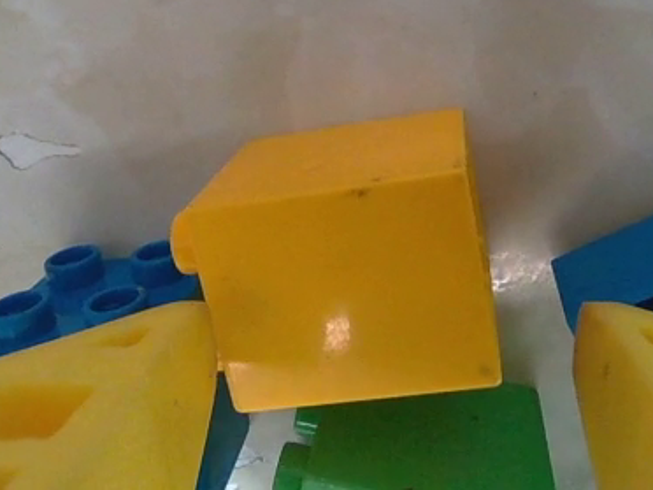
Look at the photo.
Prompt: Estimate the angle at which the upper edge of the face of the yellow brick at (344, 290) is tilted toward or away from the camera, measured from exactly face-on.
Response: toward by 28 deg

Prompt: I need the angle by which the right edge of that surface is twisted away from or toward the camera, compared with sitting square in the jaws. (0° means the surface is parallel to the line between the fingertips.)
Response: toward by 4 deg

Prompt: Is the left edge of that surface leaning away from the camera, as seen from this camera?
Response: yes

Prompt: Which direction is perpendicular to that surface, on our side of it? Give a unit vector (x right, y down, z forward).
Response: (-0.16, 0.42, -0.90)

